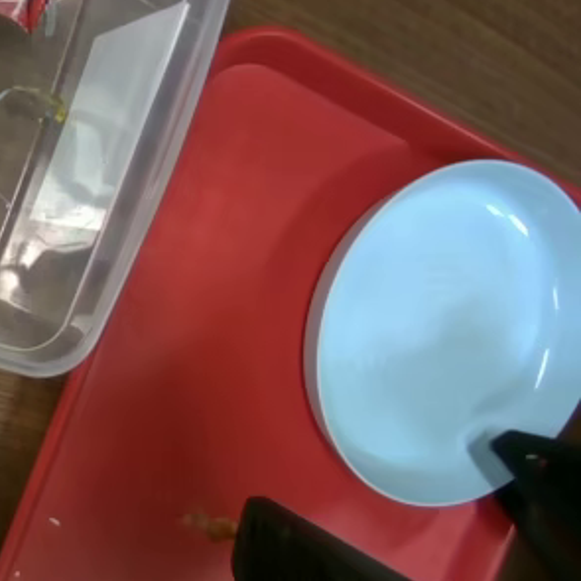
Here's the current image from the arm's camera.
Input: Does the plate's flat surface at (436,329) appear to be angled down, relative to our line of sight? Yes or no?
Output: Yes
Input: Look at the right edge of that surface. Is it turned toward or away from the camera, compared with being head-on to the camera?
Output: Away from the camera
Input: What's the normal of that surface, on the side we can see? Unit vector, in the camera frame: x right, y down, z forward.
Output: x=0.62, y=0.11, z=-0.78
